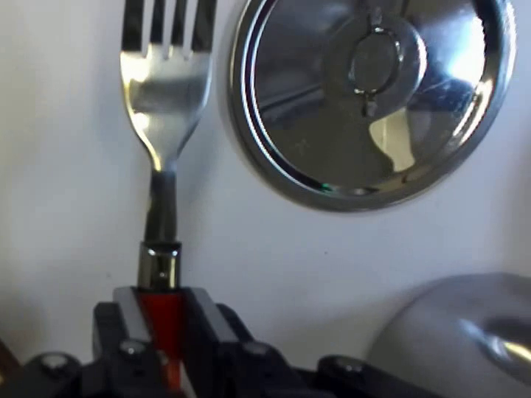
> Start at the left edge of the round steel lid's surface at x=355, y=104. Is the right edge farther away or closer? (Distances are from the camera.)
Farther away.
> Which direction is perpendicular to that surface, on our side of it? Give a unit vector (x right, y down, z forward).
(0.38, 0.11, -0.92)
